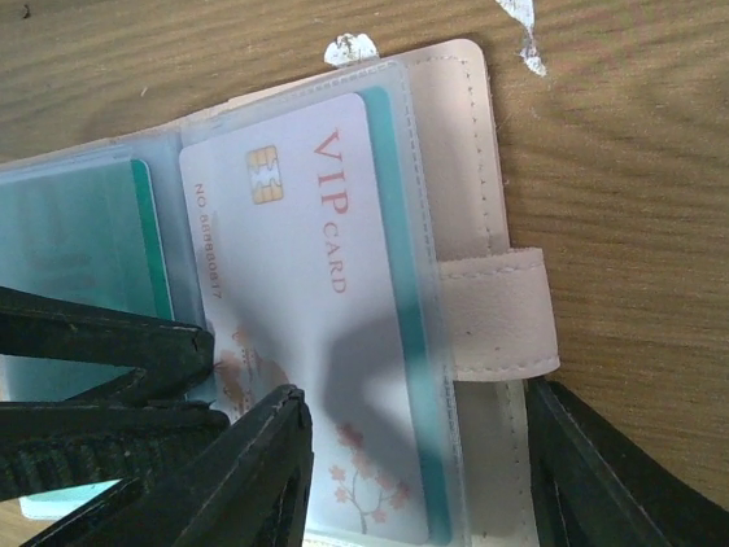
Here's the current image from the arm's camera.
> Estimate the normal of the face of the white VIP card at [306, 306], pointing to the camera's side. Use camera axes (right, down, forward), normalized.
[-0.53, 0.13, -0.84]
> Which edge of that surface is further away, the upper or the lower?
Lower
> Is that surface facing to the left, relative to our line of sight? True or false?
True
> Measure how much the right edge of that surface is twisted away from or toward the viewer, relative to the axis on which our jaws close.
Toward by 26°
